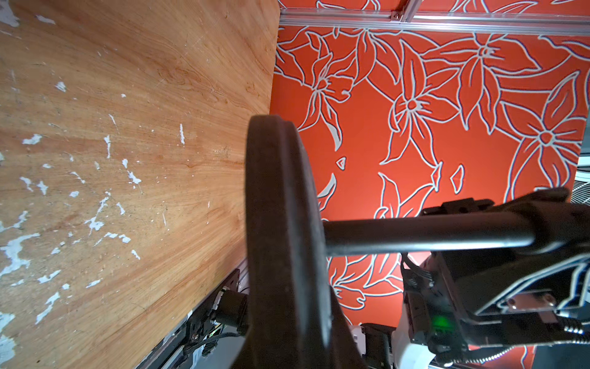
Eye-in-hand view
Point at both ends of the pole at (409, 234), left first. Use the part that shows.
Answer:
(323, 235) and (534, 231)
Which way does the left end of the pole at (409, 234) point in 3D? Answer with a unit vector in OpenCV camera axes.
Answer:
x=-1.00, y=0.02, z=0.01
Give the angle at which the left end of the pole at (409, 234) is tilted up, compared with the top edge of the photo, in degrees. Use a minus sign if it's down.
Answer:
-1
